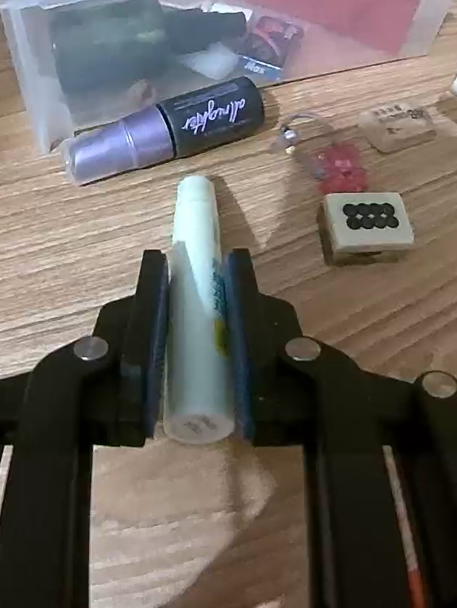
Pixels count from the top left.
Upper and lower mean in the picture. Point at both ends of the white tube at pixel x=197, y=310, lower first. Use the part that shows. x=198, y=443 and x=195, y=175
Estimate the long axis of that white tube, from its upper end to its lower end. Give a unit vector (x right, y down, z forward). [0.06, 0.77, -0.63]
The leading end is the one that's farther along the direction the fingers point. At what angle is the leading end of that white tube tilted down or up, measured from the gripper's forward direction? Up by 16 degrees.
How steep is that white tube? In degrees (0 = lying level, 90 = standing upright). 17 degrees.
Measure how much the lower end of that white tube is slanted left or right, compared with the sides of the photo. Right by 1 degree.
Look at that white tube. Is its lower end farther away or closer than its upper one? Closer.
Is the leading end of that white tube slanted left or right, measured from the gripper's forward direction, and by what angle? 0 degrees.
